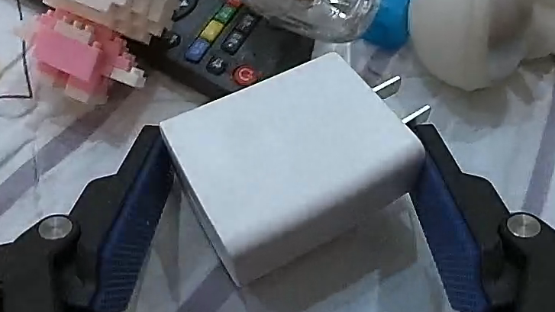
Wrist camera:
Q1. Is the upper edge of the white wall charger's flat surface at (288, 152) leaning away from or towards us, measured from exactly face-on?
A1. Away.

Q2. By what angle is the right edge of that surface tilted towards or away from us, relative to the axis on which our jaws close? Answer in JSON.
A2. {"direction": "towards", "degrees": 1}

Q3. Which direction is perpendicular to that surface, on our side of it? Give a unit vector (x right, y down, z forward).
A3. (-0.01, -0.49, -0.87)

